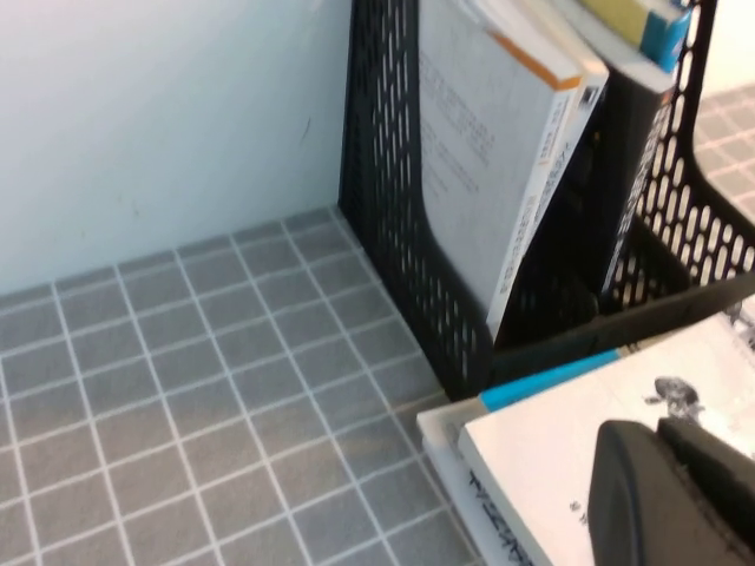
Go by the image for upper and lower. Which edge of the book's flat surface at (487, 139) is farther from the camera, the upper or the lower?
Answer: The lower edge.
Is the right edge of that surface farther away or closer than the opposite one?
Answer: Closer.
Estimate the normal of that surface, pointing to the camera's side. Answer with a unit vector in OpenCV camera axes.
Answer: [-0.90, 0.28, -0.34]
